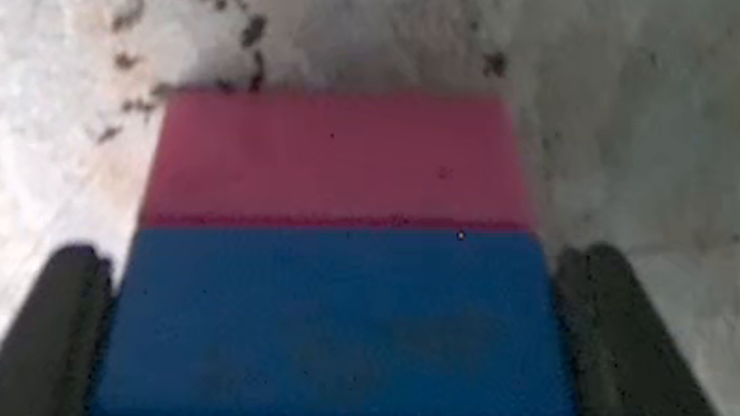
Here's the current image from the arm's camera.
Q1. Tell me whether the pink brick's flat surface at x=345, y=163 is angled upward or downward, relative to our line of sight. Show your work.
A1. Normal (right, down, forward): (0.05, -0.90, -0.44)
Result: up

